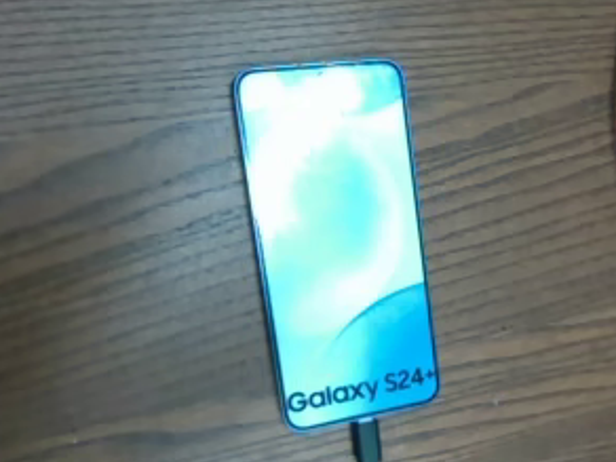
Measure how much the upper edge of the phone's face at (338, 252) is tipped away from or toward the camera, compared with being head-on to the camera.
2 deg toward the camera
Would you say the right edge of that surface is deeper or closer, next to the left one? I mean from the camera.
deeper
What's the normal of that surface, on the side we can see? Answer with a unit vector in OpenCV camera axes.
x=0.20, y=0.00, z=-0.98
